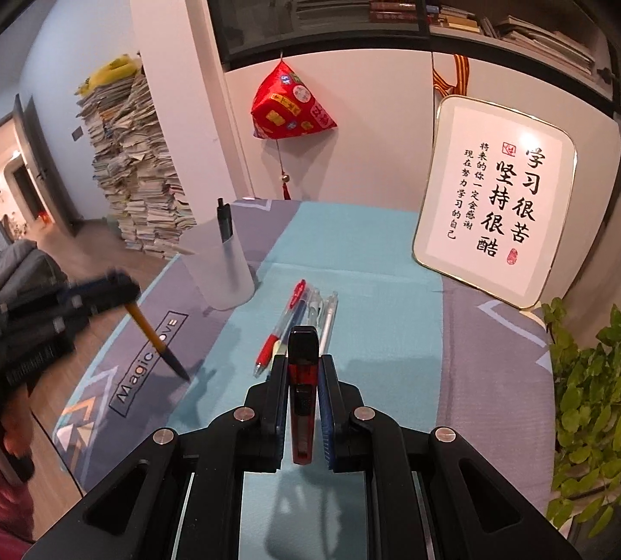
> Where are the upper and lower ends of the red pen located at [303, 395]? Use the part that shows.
[302, 325] and [303, 465]
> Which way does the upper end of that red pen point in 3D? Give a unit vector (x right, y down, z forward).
[0.00, -0.98, -0.20]
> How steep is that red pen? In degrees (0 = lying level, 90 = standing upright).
57°
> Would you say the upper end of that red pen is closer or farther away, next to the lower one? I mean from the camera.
Closer
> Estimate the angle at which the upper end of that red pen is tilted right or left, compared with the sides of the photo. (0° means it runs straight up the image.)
0°
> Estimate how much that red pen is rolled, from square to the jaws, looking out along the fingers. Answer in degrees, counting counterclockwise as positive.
0
